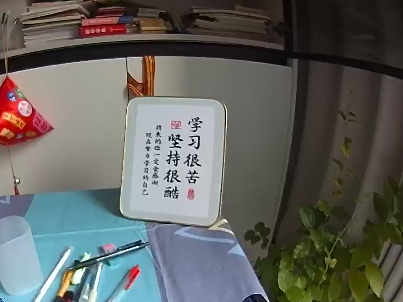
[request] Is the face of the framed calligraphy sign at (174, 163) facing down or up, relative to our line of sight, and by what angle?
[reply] 5 degrees up
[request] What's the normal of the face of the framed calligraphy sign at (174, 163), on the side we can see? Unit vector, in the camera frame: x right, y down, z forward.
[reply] [-0.02, -0.13, -0.99]
